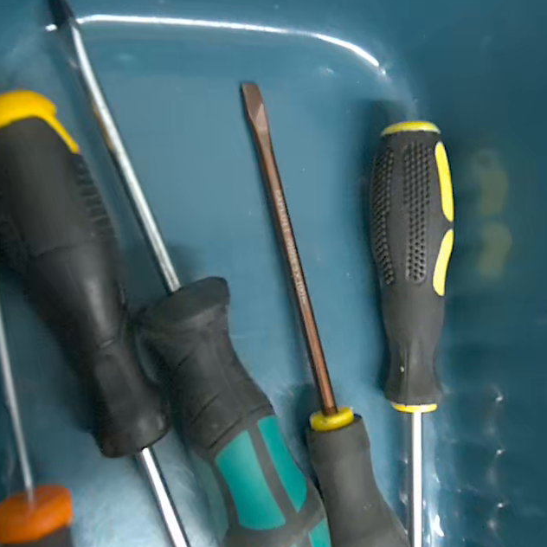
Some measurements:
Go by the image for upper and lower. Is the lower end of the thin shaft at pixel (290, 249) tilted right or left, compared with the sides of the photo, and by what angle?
Right by 14°
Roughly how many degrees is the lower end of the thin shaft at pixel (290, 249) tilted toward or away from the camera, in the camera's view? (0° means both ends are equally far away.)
Toward the camera by 4°
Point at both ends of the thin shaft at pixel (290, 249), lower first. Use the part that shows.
(331, 413) and (248, 81)
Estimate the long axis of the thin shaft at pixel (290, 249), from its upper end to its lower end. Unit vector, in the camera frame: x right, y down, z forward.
(0.26, 0.97, -0.04)
